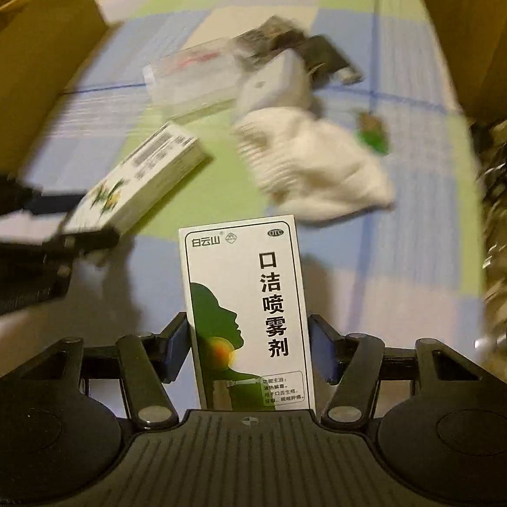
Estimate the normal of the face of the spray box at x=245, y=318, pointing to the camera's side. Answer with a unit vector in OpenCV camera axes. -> x=-0.03, y=-0.18, z=-0.98
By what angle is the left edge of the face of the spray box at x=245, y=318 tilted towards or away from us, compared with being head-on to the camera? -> 3 degrees away
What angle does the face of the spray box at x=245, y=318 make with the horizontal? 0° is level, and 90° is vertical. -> 11 degrees
